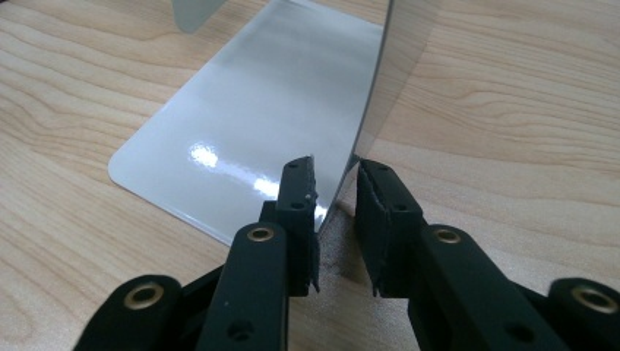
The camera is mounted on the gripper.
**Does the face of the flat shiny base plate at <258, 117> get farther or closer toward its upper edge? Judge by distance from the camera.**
farther

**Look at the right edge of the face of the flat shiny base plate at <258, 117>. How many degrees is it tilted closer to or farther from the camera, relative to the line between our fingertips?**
farther by 1 degree

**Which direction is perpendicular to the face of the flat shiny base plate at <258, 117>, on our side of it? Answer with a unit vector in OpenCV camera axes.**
[0.03, -0.51, -0.86]

